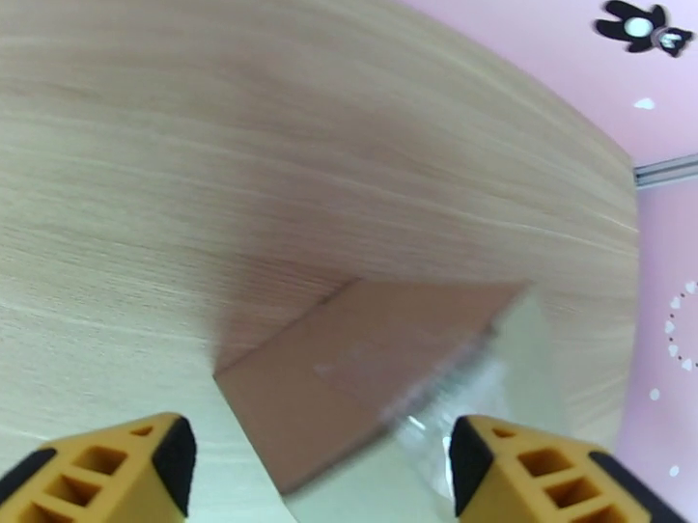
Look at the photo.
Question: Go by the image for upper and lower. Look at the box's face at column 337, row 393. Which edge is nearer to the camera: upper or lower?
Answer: The lower edge

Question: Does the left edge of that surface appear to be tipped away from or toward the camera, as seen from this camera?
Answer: Away from the camera

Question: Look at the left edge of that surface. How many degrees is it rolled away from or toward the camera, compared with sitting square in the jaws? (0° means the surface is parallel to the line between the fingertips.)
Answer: 30 degrees away from the camera

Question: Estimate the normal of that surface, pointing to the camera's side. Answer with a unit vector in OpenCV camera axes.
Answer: (-0.48, -0.85, -0.20)

